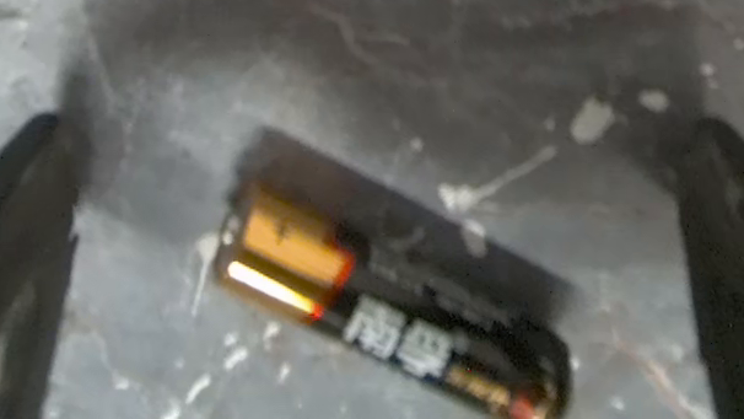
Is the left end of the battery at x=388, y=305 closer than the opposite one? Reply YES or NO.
YES

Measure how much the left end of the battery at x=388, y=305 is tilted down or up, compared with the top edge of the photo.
Up by 24°

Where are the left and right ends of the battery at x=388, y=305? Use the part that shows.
x=223, y=230 and x=568, y=386

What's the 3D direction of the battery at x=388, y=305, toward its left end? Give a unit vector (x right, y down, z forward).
x=-0.88, y=-0.33, z=-0.35

